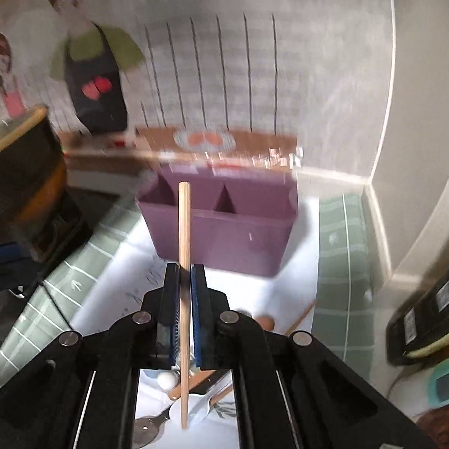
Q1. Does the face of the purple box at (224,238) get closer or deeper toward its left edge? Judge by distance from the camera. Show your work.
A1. Normal (right, down, forward): (-0.22, 0.69, -0.69)
Result: deeper

